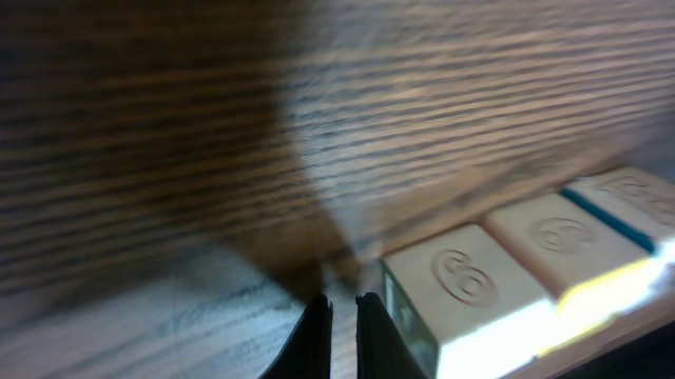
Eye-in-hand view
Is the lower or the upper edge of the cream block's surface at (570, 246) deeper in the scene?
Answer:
Upper.
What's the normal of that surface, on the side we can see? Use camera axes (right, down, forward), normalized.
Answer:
(-0.08, -0.77, -0.63)
